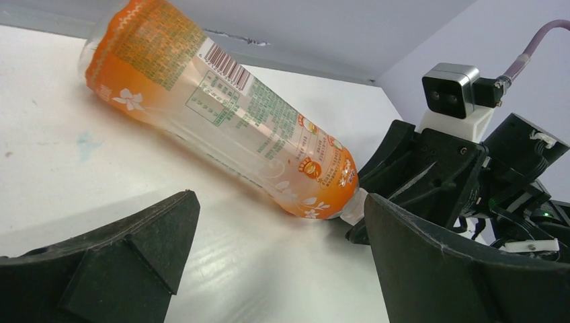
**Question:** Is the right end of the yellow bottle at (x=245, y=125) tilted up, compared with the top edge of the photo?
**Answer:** No

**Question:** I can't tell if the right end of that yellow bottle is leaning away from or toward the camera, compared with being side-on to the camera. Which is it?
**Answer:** Away

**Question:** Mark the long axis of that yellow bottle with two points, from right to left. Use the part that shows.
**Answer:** (x=364, y=212) and (x=101, y=19)

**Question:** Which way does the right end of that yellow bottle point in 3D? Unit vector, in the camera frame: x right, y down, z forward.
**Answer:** x=0.74, y=0.53, z=0.43

